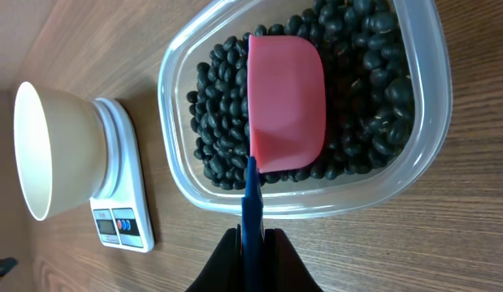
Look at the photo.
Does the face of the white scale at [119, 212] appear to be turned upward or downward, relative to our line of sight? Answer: Down
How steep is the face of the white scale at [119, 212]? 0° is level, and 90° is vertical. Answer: 4 degrees
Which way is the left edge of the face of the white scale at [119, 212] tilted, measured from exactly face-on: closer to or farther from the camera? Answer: Farther
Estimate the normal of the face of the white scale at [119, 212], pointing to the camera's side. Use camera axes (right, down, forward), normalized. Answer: [-0.62, 0.14, -0.77]
